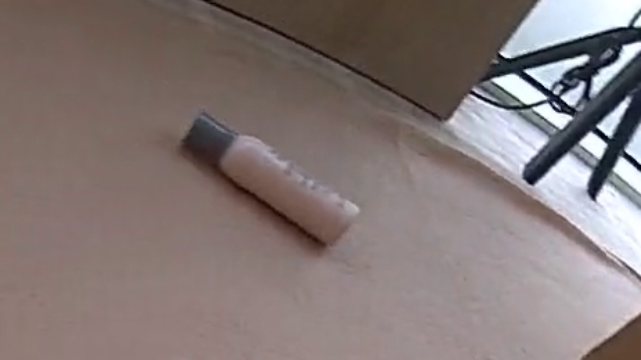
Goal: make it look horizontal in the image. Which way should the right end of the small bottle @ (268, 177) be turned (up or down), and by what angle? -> turn it up by 34 degrees
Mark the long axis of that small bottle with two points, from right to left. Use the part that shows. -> (345, 232) and (190, 126)
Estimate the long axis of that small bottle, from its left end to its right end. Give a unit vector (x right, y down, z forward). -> [0.81, 0.59, 0.01]
